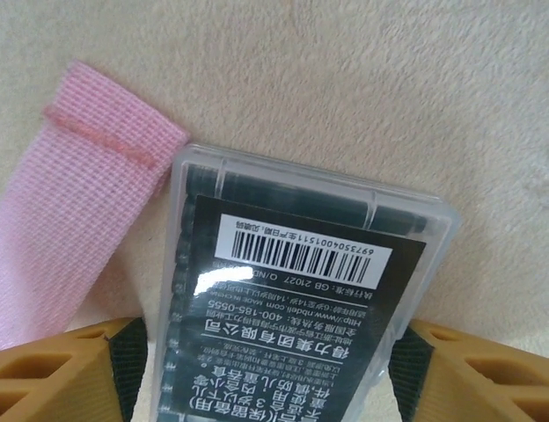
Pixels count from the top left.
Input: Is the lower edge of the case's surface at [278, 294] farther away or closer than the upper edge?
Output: farther away
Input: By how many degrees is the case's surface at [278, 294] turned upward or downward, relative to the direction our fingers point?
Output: 3° upward
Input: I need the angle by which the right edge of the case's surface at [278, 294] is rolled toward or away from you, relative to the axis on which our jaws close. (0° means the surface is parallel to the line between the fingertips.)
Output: 1° toward me
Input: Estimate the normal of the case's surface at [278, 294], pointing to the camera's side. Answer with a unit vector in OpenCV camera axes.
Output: x=-0.01, y=0.41, z=-0.91
